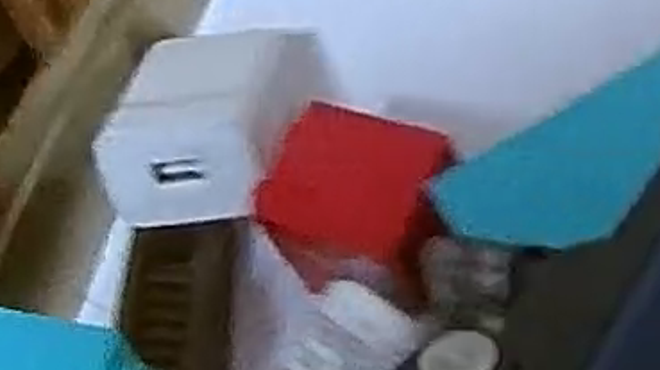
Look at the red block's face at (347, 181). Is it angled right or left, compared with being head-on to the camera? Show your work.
Normal (right, down, forward): [-0.40, -0.56, -0.73]
Result: left
